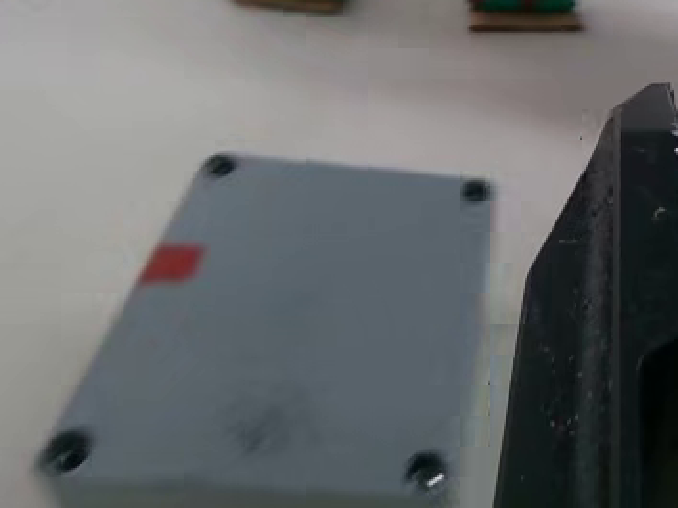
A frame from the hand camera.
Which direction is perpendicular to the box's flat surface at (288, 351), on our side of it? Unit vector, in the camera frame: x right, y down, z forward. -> [-0.08, -0.60, -0.80]
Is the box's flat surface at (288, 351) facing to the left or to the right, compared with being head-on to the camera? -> To the left.
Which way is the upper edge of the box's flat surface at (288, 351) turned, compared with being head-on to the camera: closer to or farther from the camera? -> Farther from the camera.
